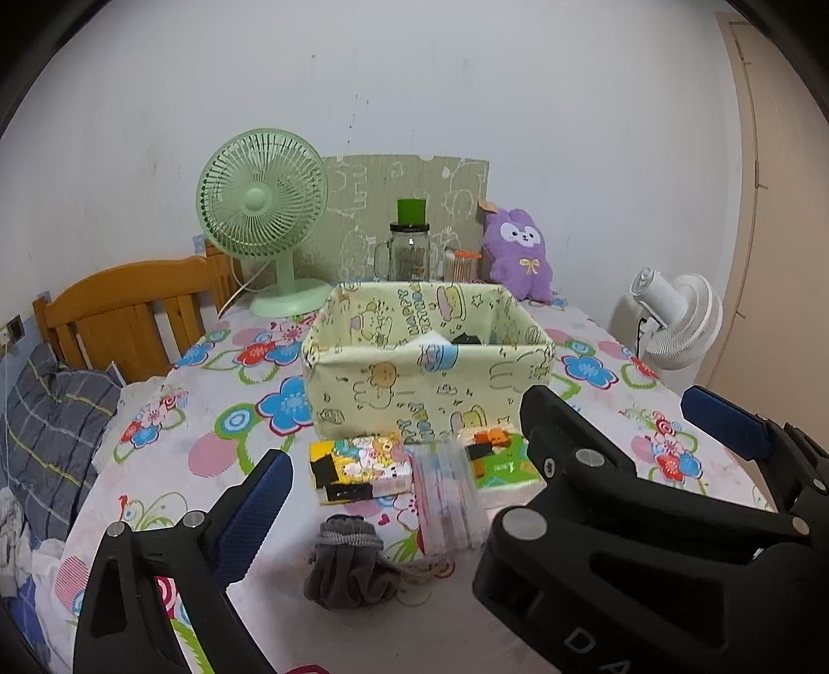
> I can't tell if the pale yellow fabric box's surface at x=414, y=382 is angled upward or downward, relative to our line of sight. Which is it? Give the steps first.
Normal (right, down, forward): x=0.08, y=0.49, z=-0.87
Result: down
